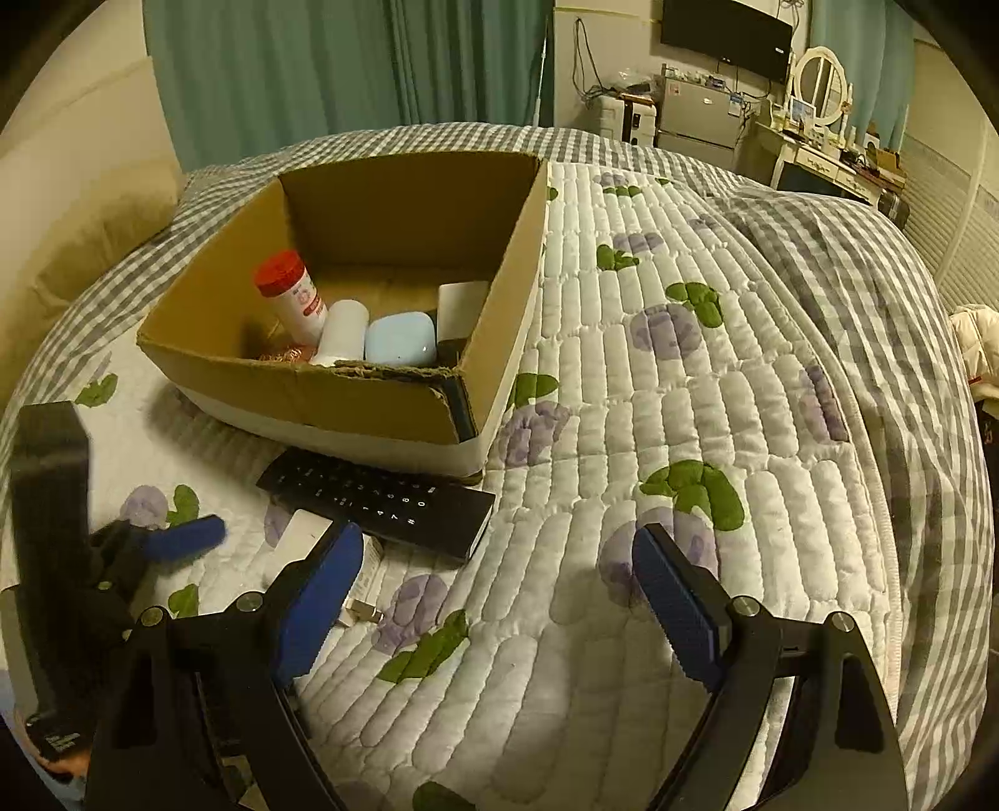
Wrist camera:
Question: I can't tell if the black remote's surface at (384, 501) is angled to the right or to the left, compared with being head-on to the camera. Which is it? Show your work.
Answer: Normal (right, down, forward): (-0.12, -0.68, -0.72)
Result: To the left

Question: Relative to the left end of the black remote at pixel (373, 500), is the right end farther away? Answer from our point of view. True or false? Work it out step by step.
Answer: Ends: right (488, 529); left (261, 465)
Axis, left to right (right, down, forward): (0.95, 0.12, -0.28)
Result: False

